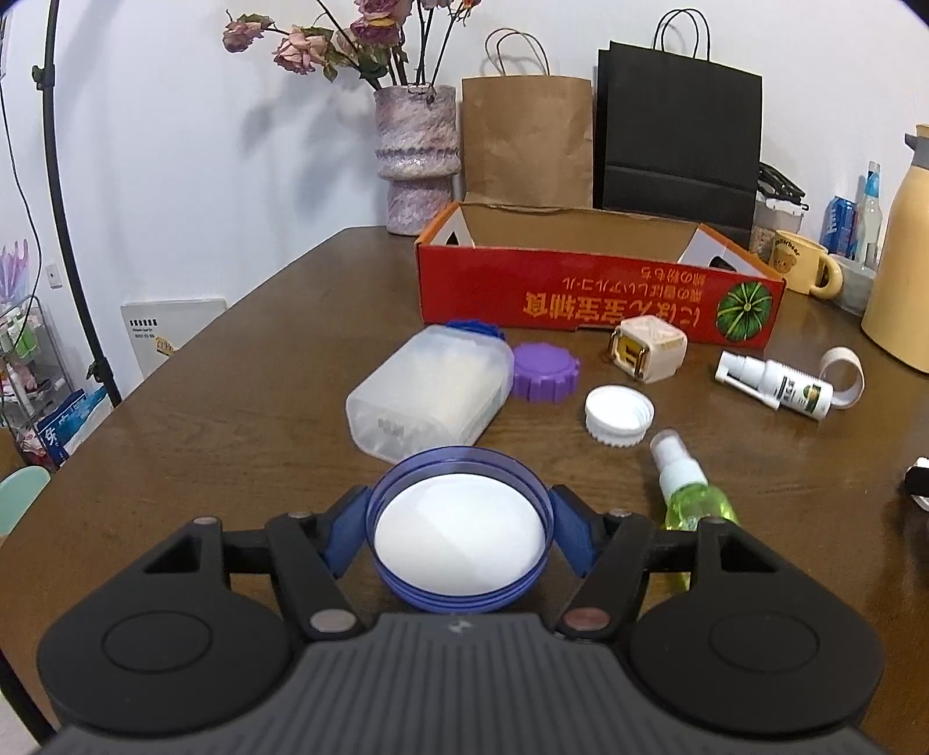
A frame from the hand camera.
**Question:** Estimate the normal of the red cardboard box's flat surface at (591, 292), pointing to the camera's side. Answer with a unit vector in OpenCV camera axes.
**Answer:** x=-0.12, y=0.57, z=-0.82

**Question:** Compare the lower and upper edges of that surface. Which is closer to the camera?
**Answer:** the upper edge

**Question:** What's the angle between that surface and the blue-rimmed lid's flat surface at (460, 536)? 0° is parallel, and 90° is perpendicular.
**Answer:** 88°

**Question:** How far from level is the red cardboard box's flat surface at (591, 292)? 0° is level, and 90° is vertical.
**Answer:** 87°

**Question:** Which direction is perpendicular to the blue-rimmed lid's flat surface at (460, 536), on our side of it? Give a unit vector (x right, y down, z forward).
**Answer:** x=0.01, y=-0.80, z=-0.61

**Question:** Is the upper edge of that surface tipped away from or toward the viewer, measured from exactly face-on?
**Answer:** away from the viewer

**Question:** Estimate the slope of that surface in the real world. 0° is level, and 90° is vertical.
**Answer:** 5°

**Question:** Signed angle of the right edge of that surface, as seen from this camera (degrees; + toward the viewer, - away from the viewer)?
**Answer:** -1

